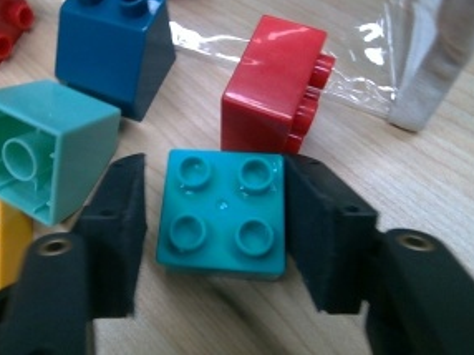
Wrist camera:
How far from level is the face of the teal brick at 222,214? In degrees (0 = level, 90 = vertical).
1 degree
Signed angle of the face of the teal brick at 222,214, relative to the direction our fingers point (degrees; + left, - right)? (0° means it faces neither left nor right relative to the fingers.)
7
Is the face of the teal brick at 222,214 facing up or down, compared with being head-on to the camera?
up
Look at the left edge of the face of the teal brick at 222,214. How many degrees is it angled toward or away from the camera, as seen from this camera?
1 degree toward
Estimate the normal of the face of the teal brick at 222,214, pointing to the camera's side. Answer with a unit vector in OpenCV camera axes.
x=0.06, y=-0.34, z=-0.94
